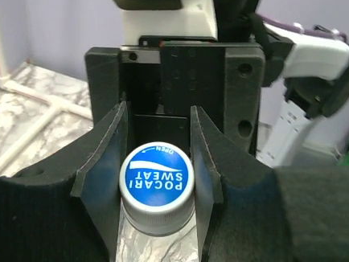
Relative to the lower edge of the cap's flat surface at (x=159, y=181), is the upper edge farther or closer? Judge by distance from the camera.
farther
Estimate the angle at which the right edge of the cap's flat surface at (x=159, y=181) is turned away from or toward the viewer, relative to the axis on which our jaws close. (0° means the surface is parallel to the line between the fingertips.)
0 degrees
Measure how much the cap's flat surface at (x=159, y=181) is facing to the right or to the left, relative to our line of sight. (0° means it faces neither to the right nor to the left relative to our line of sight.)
2 degrees to the left
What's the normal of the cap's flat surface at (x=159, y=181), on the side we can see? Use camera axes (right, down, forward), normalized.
x=0.01, y=-0.49, z=-0.87
